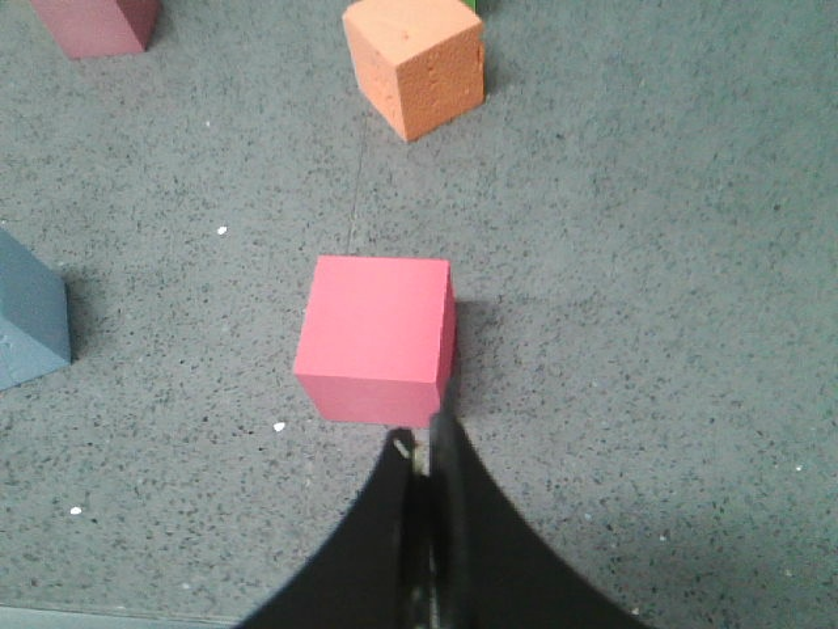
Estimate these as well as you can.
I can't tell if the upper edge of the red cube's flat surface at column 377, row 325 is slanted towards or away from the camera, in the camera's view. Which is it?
away
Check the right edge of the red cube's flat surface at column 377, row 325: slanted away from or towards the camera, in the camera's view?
towards
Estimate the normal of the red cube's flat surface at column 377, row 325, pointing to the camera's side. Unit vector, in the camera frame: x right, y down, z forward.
(-0.09, -0.48, -0.87)
